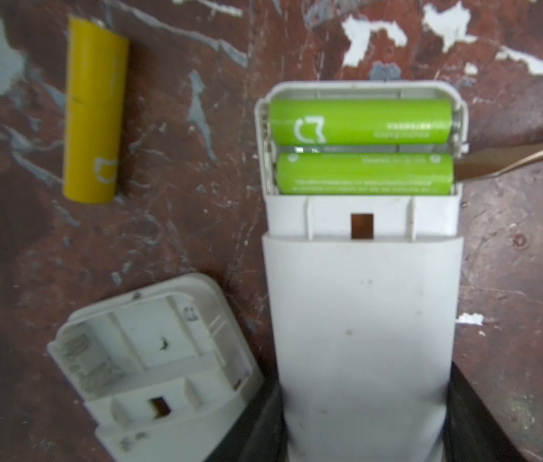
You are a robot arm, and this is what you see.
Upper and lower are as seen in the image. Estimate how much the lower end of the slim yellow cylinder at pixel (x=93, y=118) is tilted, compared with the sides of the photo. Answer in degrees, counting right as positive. -3
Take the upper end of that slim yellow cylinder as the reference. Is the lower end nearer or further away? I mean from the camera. Further away.
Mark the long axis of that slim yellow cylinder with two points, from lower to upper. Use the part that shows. (x=89, y=203) and (x=97, y=25)
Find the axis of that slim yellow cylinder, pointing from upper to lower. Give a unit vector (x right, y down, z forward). x=-0.22, y=0.90, z=0.38
